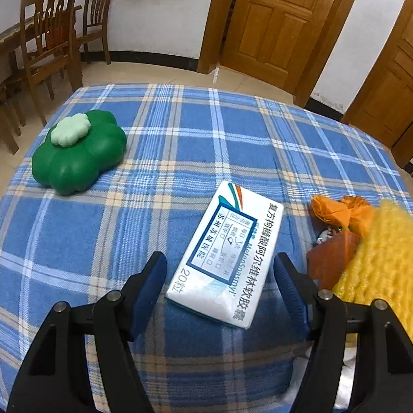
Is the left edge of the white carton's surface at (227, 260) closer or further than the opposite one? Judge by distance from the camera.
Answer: closer
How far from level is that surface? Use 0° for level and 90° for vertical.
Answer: 1 degree
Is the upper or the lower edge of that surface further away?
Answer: the upper edge
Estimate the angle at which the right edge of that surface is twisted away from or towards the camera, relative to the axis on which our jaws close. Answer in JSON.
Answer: {"direction": "away", "degrees": 9}
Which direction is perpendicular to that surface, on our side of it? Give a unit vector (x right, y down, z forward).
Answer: [0.11, -0.52, -0.85]
